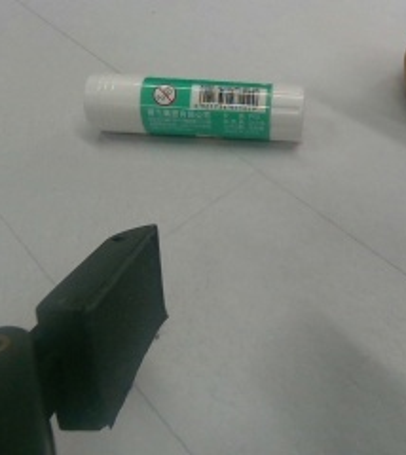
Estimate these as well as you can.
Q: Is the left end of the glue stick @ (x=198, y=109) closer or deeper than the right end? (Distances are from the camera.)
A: Deeper.
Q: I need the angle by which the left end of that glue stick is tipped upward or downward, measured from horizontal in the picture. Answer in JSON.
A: {"direction": "up", "degrees": 5}
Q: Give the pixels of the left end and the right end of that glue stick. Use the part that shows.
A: (x=84, y=99) and (x=302, y=118)
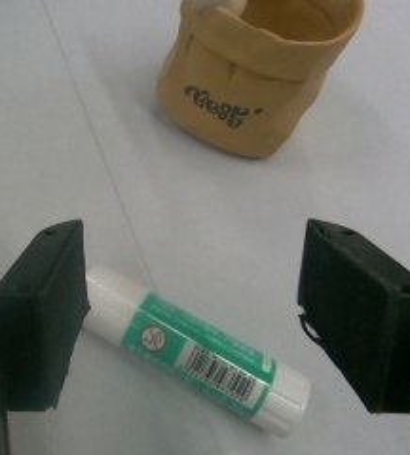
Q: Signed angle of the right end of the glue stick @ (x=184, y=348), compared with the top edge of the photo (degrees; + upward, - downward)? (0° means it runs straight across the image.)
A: -29
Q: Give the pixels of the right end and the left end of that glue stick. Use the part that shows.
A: (x=303, y=414) and (x=78, y=287)
